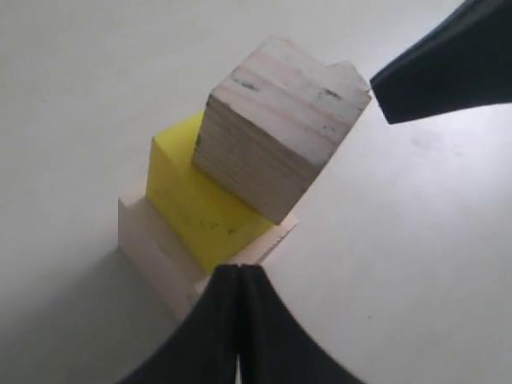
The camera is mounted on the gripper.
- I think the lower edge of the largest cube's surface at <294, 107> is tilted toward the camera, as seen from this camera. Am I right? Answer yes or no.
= yes
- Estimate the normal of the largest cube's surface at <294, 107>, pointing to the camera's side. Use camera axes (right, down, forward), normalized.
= x=0.28, y=-0.47, z=-0.83
